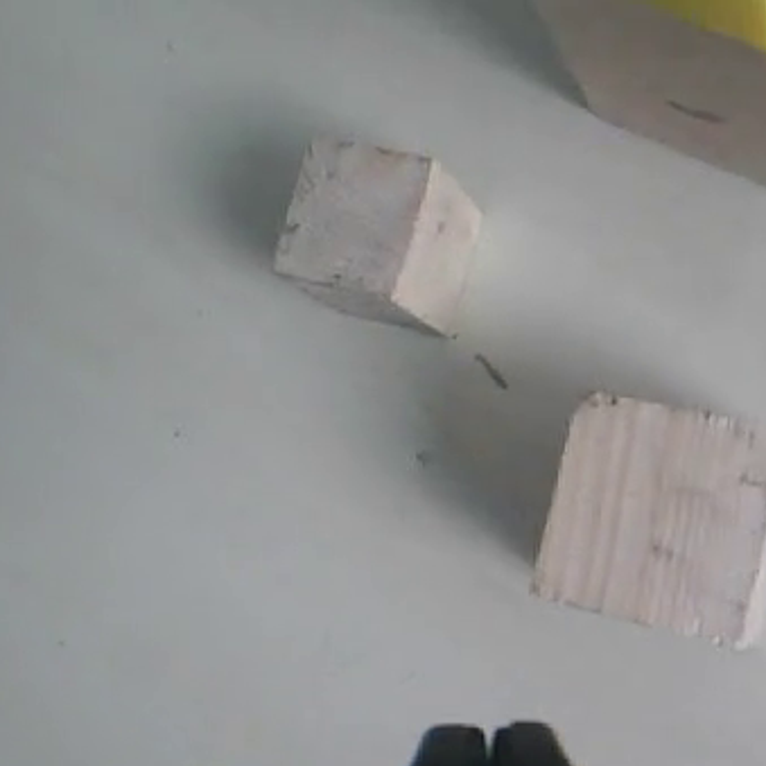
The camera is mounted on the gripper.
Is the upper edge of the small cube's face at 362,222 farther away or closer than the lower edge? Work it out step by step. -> Normal (right, down, forward): (-0.42, -0.20, -0.89)
Result: farther away
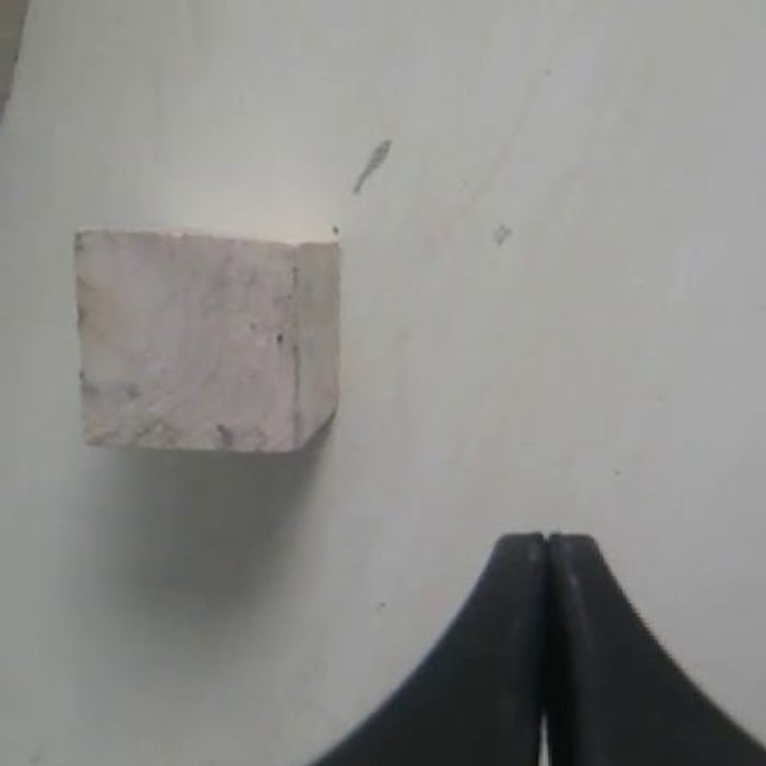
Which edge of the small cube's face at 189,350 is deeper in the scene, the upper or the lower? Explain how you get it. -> Normal (right, down, forward): (-0.12, 0.17, -0.98)
Result: the lower edge
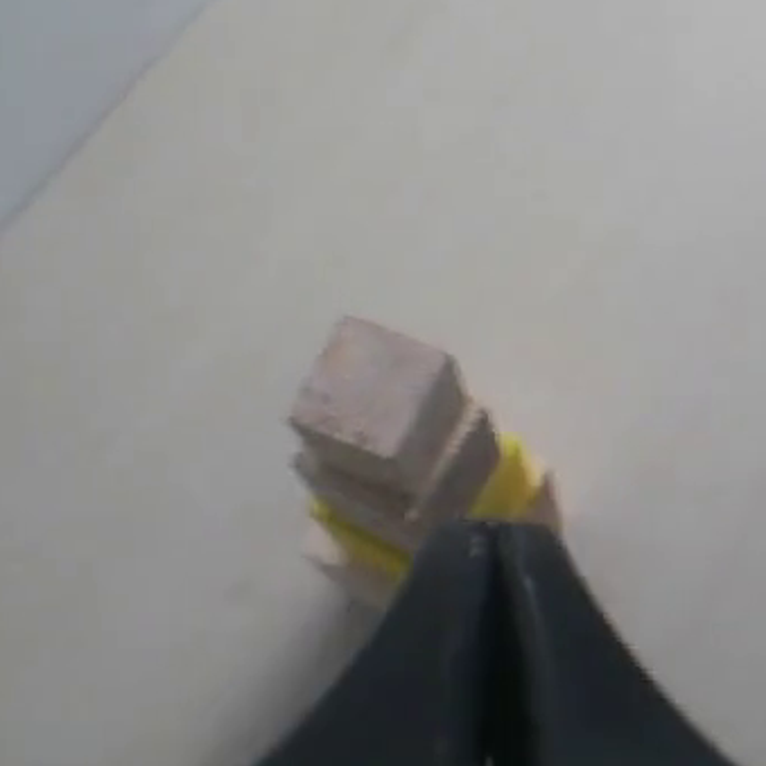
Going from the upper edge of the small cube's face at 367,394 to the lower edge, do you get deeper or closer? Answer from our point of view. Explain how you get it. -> Normal (right, down, forward): (-0.20, -0.37, -0.91)
Result: closer
